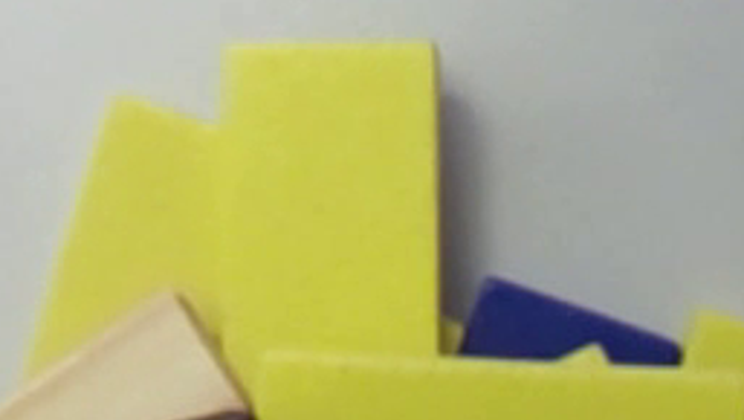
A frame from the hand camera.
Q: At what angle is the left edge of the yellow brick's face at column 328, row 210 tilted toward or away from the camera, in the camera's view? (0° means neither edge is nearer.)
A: 8 deg away
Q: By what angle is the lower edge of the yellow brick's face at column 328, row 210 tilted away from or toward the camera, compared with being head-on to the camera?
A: 2 deg toward
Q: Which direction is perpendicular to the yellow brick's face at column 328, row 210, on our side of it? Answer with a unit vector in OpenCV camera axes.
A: [-0.10, -0.03, -0.99]
